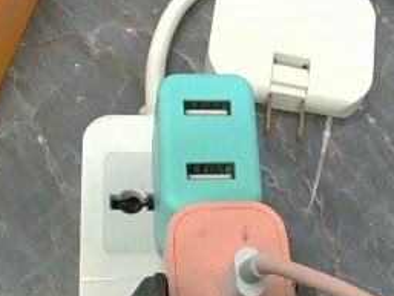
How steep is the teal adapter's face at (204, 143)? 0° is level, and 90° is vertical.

3 degrees.

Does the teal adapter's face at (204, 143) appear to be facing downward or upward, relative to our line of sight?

Upward.

